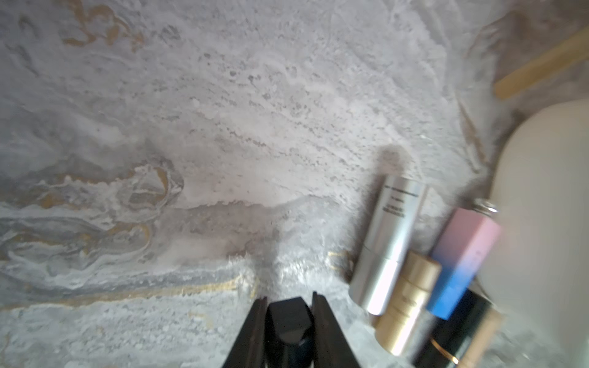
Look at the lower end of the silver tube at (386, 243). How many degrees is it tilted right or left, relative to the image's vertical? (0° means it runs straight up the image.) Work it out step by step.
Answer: Ends: lower (364, 310); upper (407, 179)
Result: Left by 18°
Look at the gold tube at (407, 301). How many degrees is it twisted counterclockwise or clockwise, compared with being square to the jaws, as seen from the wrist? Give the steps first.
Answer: Ends: upper (425, 256); lower (387, 350)
Axis, lower to upper (right, down, forward): x=0.30, y=-0.95, z=-0.11
Fingers: x=-0.02, y=-0.43, z=0.90
Result: Clockwise by 18°
